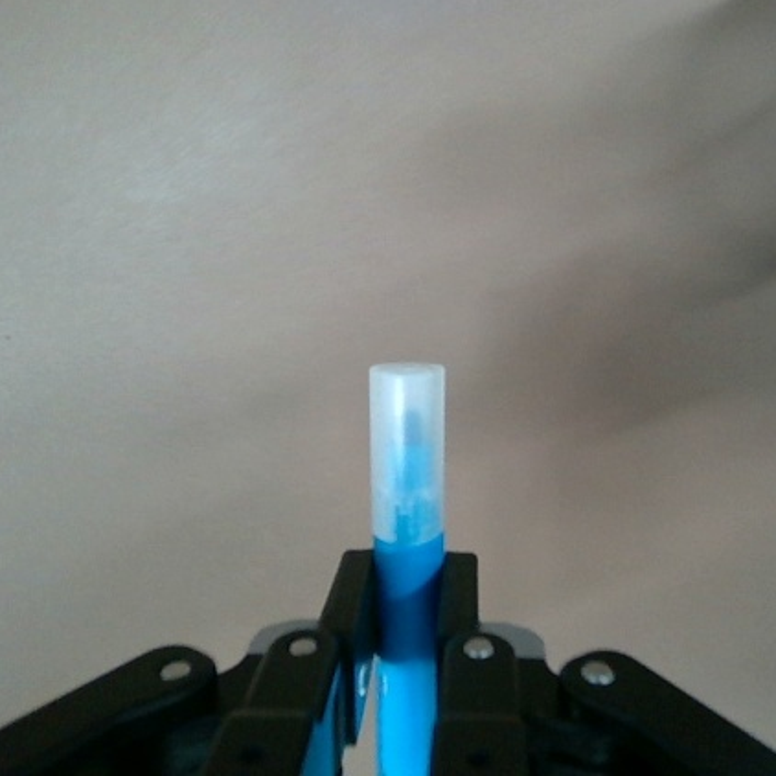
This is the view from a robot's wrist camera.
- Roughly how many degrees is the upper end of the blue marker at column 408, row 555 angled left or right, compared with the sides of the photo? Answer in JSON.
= {"direction": "none", "degrees": 0}
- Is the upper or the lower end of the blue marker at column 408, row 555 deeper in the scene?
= Lower
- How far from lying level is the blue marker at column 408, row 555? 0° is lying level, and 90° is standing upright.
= 12 degrees
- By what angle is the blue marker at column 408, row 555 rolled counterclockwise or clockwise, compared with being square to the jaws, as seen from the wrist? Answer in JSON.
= {"direction": "clockwise", "degrees": 1}
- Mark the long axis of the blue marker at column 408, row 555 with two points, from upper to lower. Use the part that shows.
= column 409, row 364 and column 408, row 775
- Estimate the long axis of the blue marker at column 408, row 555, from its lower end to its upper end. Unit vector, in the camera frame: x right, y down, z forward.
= (0.00, -0.99, -0.16)
